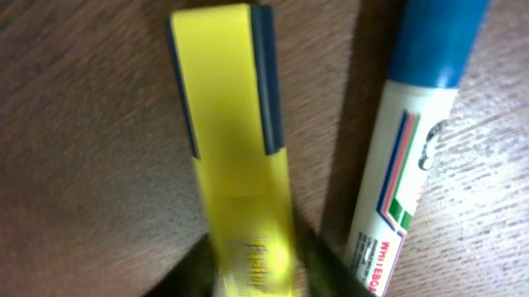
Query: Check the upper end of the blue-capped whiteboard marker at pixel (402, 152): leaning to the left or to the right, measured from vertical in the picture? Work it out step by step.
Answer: Ends: upper (448, 0); lower (361, 287)
Result: right
